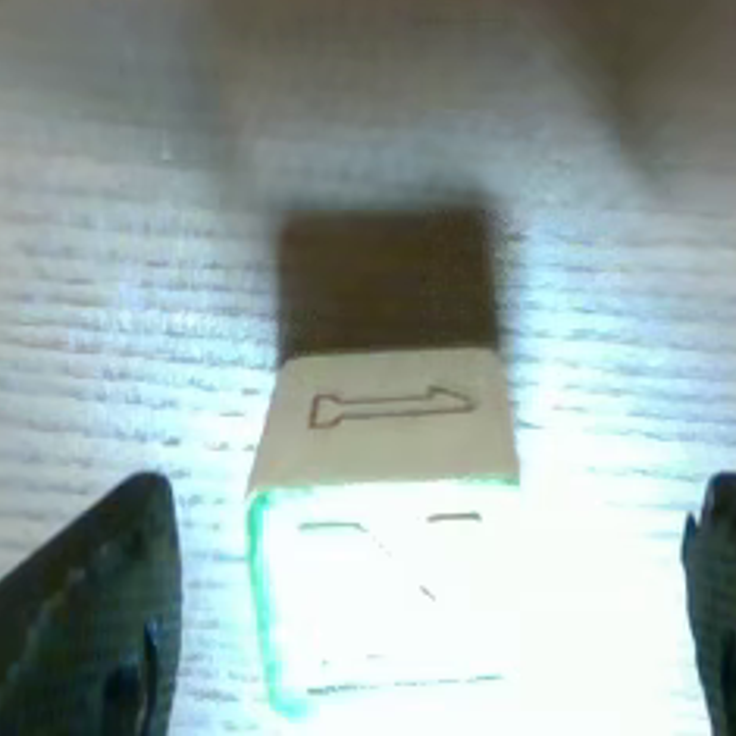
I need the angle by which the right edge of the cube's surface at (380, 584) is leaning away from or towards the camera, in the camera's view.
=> 1 degree towards the camera
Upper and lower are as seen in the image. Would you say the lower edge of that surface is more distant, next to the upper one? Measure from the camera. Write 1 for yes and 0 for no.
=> 1
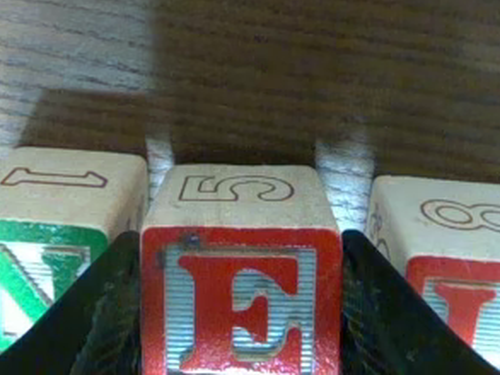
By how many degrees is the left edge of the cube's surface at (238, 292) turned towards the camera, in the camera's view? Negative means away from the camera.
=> 0
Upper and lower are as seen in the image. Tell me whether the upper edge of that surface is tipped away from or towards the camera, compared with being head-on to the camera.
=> towards the camera
